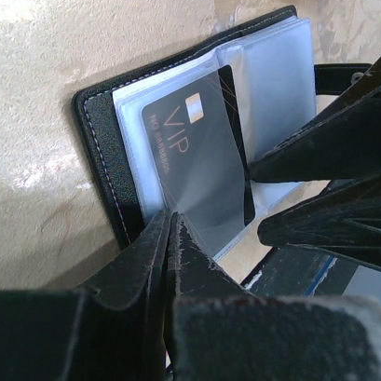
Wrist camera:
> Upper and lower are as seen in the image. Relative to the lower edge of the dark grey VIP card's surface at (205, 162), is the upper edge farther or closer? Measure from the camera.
closer
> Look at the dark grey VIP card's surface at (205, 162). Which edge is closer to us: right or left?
left
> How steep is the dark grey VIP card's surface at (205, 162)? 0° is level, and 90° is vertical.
5°
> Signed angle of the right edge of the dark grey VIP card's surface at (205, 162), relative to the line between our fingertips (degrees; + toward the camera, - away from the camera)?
-44
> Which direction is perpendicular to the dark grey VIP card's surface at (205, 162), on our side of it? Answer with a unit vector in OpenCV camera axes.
x=0.70, y=0.23, z=-0.68
